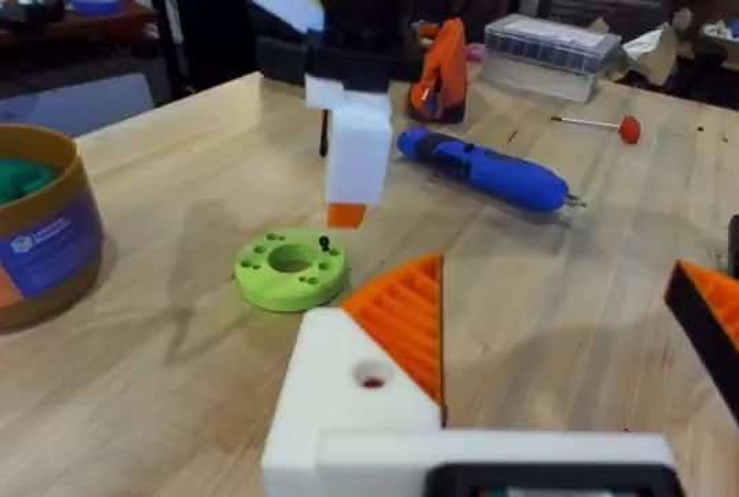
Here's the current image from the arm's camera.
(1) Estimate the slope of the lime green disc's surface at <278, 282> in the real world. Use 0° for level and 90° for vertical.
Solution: 1 degree
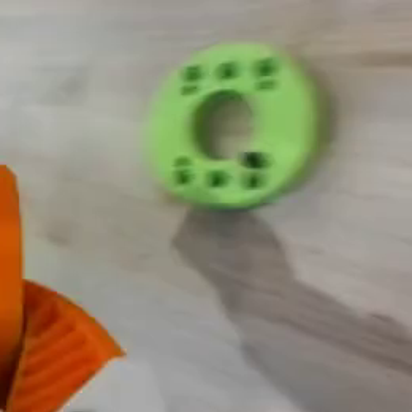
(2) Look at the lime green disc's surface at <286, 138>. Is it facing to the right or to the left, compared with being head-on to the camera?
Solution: Left
